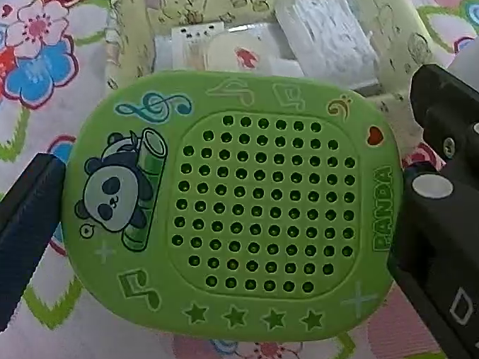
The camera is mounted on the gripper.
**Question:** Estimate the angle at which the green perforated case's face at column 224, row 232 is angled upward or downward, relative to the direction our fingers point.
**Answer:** up by 45°

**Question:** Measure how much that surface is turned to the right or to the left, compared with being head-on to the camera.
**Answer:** left by 1°

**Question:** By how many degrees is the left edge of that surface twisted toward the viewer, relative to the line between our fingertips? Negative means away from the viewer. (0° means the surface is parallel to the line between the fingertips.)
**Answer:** -1

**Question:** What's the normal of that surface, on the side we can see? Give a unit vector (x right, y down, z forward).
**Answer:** x=0.01, y=-0.20, z=-0.98

